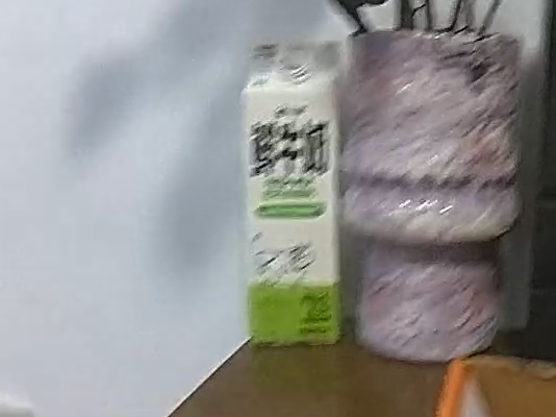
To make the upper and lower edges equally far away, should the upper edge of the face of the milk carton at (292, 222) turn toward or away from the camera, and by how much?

Turn it away from the camera by 11 degrees.

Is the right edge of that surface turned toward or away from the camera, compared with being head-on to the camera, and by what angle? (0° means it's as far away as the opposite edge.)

Toward by 7 degrees.

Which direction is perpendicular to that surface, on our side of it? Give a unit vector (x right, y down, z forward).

(-0.14, 0.17, -0.98)

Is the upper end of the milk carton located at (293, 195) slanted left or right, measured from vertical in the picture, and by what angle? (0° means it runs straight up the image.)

Left by 2 degrees.

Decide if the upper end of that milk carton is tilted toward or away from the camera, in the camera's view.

Toward.

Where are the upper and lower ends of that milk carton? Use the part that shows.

(290, 45) and (303, 344)

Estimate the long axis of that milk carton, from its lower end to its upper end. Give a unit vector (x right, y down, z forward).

(-0.06, -0.99, -0.16)

